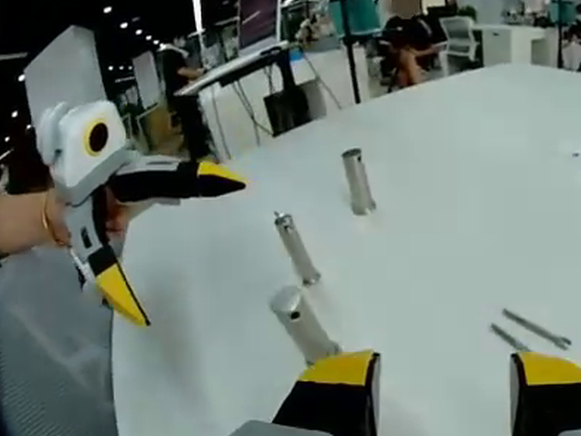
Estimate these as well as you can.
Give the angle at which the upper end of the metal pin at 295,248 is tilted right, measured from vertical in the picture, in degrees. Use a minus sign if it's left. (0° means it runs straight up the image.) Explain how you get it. Ends: upper 279,211; lower 312,283
Result: -25
